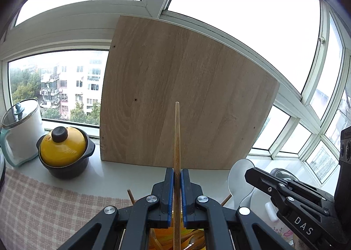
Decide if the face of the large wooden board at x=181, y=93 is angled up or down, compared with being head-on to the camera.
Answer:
down
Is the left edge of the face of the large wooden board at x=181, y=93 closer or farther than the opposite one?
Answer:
closer
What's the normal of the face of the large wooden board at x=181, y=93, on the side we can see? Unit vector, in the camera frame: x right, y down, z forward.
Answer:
x=0.21, y=0.44, z=-0.88
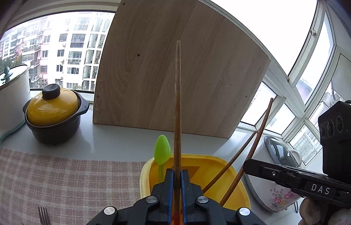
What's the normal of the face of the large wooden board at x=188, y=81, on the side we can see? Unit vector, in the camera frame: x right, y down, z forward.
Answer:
x=0.32, y=0.47, z=-0.82
